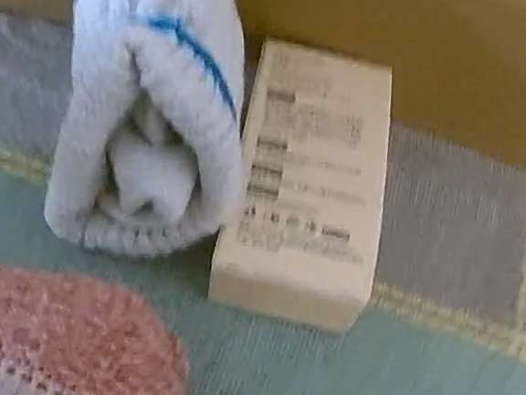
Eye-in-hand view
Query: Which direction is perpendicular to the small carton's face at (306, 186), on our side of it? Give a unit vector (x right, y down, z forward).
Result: (0.16, -0.50, -0.85)
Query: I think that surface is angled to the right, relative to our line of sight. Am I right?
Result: Yep.
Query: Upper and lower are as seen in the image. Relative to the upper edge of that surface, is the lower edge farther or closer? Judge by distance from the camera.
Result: Closer.
